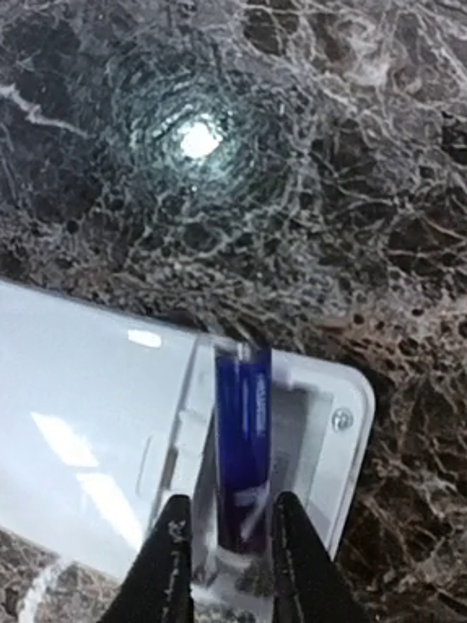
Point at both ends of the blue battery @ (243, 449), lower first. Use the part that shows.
(243, 554) and (243, 343)
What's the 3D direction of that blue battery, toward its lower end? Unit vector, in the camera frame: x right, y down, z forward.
(0.01, 0.98, 0.18)
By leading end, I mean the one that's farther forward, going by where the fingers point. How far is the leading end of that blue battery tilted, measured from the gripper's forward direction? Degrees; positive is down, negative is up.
-67
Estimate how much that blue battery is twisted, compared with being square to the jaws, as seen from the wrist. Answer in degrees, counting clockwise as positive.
0
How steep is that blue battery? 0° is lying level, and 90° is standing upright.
15 deg
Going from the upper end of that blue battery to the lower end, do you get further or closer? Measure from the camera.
further
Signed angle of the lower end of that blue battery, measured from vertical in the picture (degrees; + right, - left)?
0
